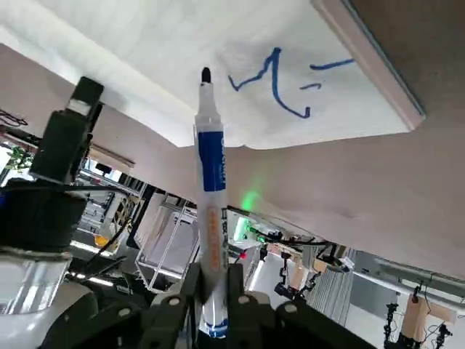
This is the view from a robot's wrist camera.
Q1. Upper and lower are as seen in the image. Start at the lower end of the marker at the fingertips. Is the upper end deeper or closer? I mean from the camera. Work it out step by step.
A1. Ends: upper (x=206, y=67); lower (x=218, y=336)
Axis, lower to upper (right, down, forward): [-0.03, -0.99, -0.17]
Result: closer

